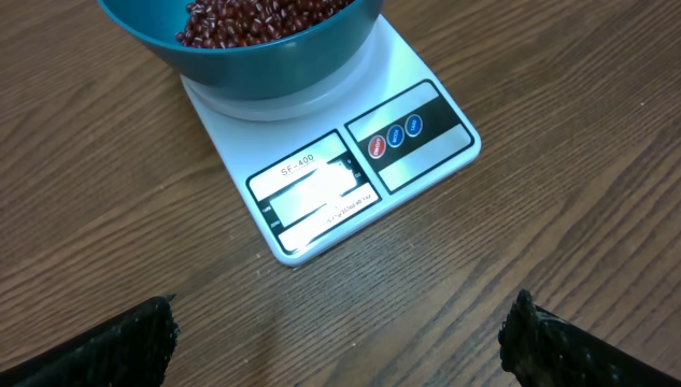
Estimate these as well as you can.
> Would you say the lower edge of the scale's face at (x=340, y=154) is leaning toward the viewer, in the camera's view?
yes
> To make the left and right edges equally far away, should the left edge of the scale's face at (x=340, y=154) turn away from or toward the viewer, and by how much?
turn it 2° toward the viewer
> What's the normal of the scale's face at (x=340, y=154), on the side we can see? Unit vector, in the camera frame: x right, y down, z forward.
(-0.03, -0.27, -0.96)
